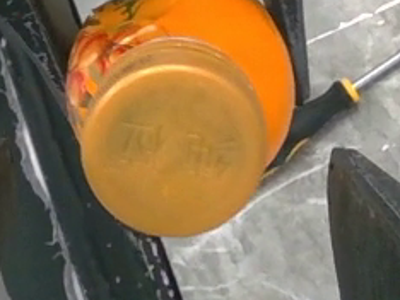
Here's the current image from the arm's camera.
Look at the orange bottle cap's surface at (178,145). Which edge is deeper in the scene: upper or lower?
The lower edge
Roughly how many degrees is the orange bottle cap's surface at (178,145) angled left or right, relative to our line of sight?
2° left
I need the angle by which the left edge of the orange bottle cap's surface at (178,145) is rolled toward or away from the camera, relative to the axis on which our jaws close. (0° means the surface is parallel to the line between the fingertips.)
1° away from the camera
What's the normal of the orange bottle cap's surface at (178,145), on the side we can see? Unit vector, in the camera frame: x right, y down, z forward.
x=-0.01, y=0.31, z=-0.95
